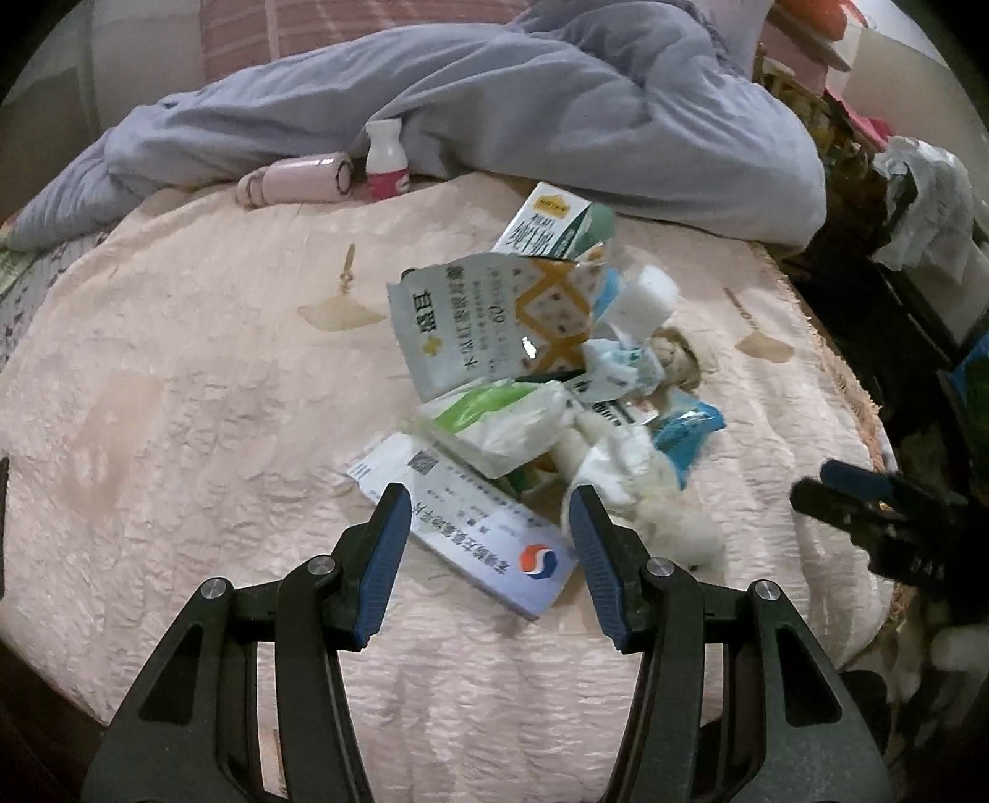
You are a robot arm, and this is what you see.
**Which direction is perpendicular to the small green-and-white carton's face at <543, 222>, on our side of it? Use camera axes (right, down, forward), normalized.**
[-0.13, -0.17, -0.98]

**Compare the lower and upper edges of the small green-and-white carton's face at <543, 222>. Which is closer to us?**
The lower edge.

